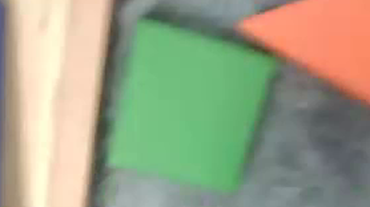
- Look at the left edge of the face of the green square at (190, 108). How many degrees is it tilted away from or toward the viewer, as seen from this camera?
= 2° away from the viewer
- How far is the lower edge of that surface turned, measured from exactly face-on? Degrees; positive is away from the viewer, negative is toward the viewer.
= 7
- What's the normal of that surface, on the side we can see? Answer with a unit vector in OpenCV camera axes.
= x=-0.04, y=0.11, z=-0.99
